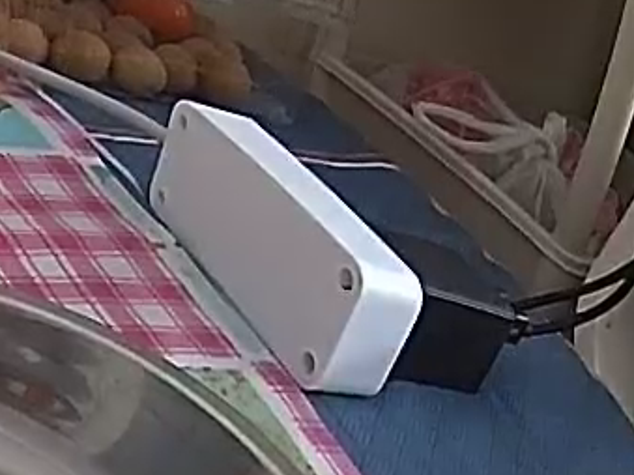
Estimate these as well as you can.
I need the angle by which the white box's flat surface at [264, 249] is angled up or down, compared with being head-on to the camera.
up by 12 degrees
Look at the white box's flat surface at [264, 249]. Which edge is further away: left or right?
left
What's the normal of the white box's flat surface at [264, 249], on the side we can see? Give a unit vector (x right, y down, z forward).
x=-0.71, y=-0.15, z=-0.69
